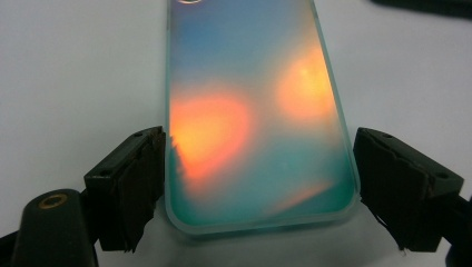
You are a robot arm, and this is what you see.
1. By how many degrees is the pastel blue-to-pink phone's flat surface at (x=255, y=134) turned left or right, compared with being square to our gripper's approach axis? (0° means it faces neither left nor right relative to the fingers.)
2 deg left
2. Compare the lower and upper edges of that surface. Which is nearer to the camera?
the lower edge
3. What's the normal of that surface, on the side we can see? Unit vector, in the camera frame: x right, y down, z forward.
(-0.03, -0.32, -0.95)
